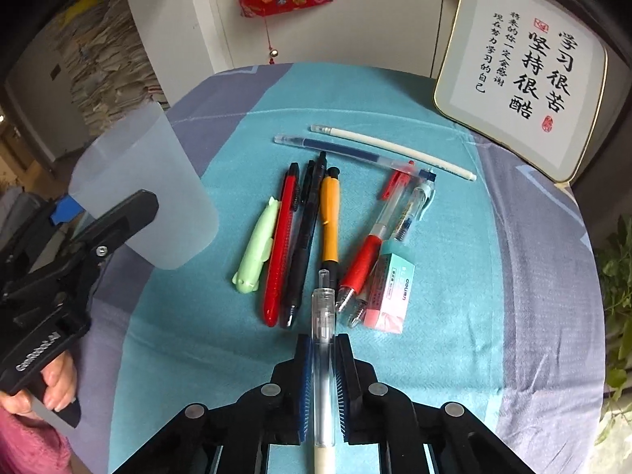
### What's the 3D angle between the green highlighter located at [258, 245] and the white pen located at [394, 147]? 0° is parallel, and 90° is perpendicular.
77 degrees

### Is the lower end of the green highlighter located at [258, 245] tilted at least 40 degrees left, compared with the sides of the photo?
no

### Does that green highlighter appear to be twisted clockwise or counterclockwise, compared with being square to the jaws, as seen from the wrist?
clockwise

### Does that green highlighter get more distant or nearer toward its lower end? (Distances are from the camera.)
nearer

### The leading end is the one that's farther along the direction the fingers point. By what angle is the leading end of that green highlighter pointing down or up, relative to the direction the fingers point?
up by 52 degrees

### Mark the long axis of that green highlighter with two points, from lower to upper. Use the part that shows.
[242, 293] and [276, 197]

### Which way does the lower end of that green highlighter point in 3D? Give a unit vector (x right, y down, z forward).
[-0.21, 0.83, -0.52]

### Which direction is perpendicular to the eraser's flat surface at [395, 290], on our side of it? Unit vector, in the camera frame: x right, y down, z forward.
[0.40, -0.20, -0.89]

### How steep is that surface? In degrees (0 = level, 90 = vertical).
34 degrees

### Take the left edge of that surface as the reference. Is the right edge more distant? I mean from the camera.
yes

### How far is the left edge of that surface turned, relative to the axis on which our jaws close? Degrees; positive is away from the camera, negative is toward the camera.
-25

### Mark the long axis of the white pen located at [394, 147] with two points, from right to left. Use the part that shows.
[475, 179] and [309, 127]

